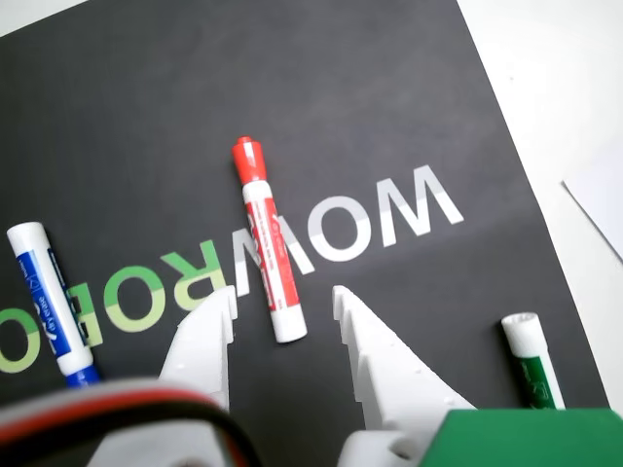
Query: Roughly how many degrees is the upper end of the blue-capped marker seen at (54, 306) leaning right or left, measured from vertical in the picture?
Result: left by 20 deg
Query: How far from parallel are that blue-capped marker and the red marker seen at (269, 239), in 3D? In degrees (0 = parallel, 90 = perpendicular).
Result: 10 deg
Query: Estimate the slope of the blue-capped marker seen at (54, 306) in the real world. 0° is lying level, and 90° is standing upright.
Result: 3 deg
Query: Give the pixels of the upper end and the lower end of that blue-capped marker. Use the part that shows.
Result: (24, 222) and (86, 388)
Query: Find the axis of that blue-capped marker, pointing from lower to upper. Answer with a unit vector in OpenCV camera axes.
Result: [-0.41, -0.91, 0.04]
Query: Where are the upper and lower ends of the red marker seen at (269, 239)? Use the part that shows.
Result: (243, 136) and (293, 341)
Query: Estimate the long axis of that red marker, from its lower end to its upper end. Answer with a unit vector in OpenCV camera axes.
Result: [-0.25, -0.97, 0.07]
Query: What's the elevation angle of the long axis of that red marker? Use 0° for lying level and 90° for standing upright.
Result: 2 deg
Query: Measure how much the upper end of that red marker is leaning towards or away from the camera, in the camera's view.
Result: away from the camera by 6 deg
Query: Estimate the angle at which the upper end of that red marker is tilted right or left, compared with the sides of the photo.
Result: left by 14 deg
